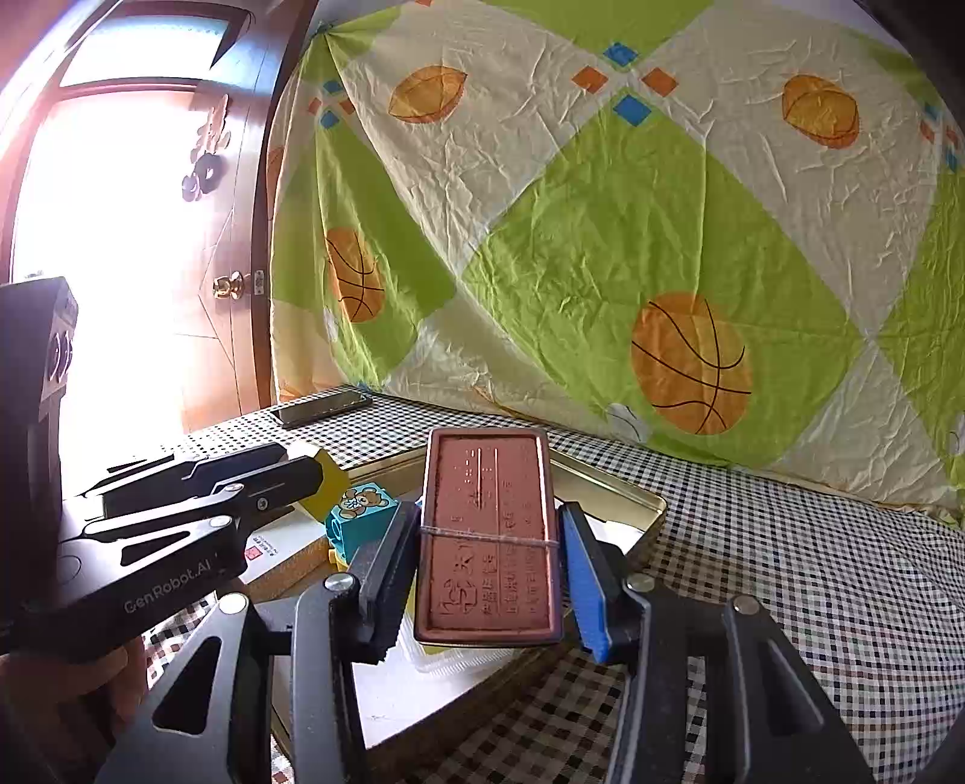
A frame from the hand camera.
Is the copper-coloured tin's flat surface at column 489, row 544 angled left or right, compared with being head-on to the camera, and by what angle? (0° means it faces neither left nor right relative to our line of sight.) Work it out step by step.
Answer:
Normal (right, down, forward): (-0.02, -0.65, -0.76)
Result: 0°
